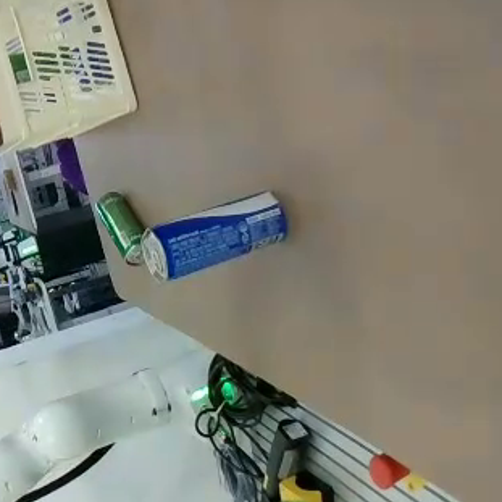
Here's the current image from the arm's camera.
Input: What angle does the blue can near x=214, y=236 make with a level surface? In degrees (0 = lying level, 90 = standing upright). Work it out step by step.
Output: Ends: left x=144, y=262; right x=284, y=212
Axis, right to left (right, down, forward): [-0.86, 0.32, -0.41]
Up: [-0.84, 0.27, -0.47]
Result: 85°
